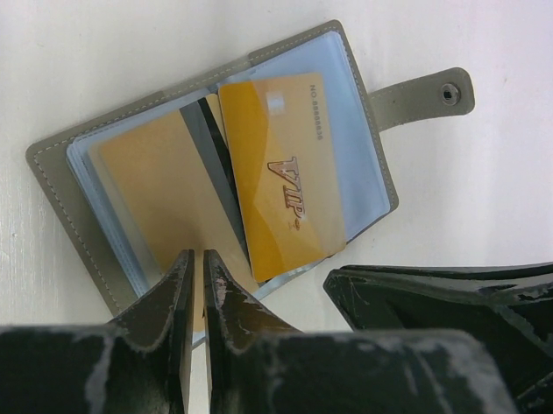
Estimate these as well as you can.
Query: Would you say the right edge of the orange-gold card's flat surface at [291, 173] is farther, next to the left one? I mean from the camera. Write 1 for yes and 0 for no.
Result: 1
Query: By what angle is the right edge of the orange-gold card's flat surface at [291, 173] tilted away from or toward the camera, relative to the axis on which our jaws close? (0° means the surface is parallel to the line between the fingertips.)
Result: away by 24 deg
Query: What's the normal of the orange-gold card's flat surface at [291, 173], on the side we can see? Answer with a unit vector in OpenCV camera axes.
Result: [0.58, 0.07, -0.81]
